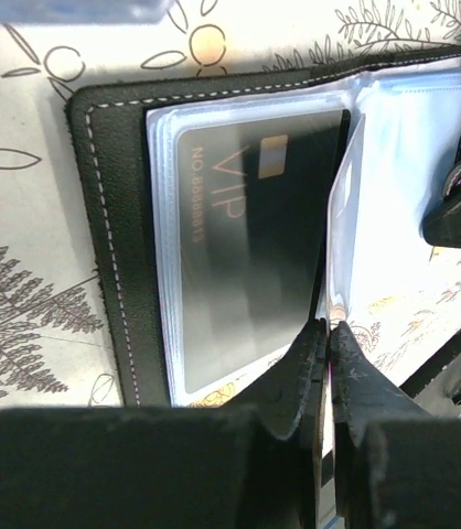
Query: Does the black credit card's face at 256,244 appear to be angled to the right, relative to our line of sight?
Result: yes
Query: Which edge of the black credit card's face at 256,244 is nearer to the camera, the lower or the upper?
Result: upper
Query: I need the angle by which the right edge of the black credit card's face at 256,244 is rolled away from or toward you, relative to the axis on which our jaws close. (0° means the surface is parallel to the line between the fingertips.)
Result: 45 deg away
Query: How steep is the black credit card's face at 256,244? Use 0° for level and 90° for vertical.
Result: 1 deg
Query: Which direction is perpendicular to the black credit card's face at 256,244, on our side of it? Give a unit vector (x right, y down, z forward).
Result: [0.57, 0.45, -0.69]
